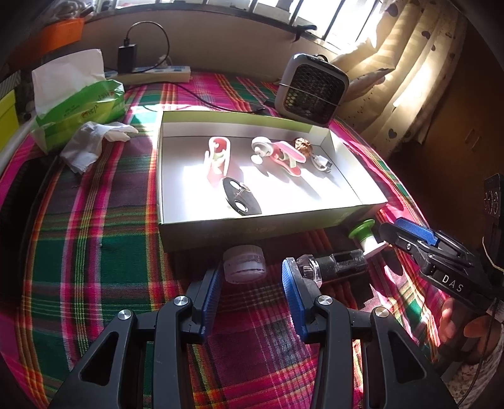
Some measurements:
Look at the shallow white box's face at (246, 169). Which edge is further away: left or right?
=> Right
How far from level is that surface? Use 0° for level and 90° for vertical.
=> 1 degree
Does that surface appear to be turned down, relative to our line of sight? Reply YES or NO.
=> NO
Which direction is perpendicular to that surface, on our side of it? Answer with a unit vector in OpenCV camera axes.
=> x=0.29, y=-0.60, z=-0.74
